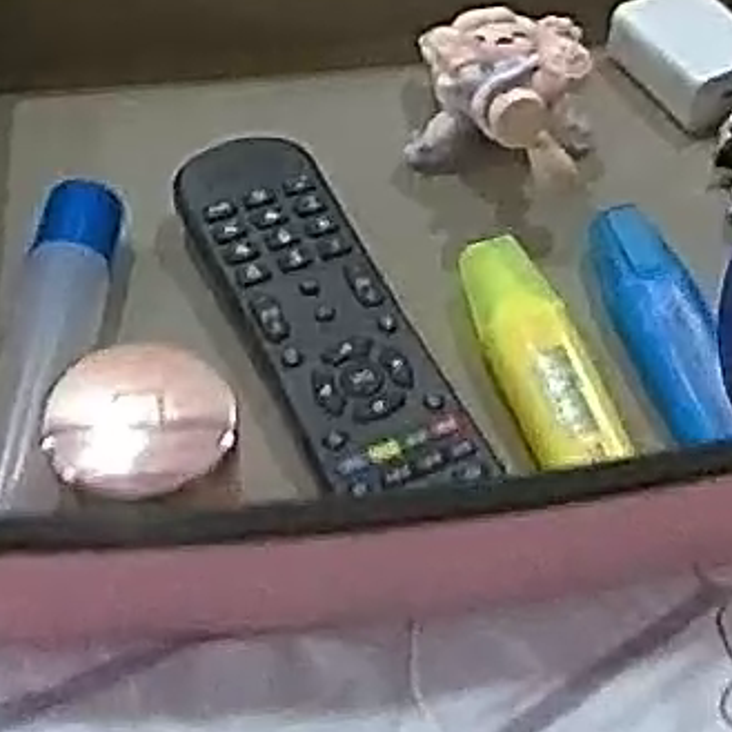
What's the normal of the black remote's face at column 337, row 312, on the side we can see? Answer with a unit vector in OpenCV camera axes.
[0.05, -0.56, -0.83]
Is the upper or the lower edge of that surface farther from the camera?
upper
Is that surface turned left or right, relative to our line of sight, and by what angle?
right by 3°
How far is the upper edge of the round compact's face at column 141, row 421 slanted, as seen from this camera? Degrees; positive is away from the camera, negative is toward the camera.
34
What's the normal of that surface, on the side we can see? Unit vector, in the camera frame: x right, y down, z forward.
[0.05, -0.59, -0.80]
